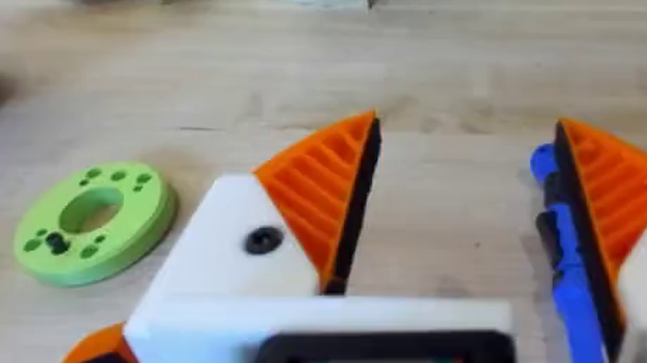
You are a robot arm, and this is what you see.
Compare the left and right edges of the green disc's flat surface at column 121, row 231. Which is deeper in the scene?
The left edge.
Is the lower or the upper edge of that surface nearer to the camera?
The lower edge.
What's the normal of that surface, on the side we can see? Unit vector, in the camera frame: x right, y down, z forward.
(-0.21, -0.63, -0.74)
